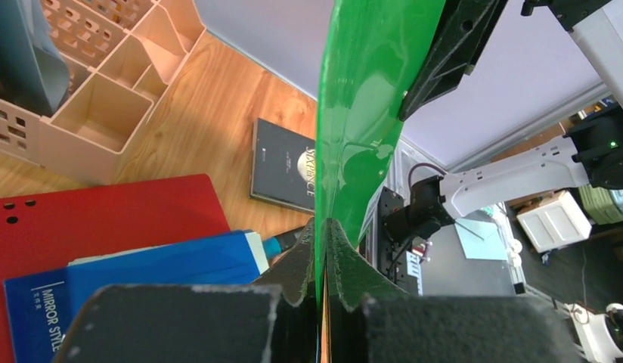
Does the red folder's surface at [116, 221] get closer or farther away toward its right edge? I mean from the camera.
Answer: Farther away
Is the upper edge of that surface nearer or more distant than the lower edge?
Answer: More distant
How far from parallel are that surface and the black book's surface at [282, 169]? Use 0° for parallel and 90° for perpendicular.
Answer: 4 degrees
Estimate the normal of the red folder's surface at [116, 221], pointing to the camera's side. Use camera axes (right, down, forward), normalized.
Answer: (0.57, -0.48, -0.67)
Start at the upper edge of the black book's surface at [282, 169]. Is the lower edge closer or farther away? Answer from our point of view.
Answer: Closer
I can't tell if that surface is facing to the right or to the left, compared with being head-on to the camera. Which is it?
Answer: To the right
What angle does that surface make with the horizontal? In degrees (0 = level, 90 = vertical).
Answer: 6 degrees
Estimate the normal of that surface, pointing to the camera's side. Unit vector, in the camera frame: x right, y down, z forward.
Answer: (0.55, -0.43, -0.72)
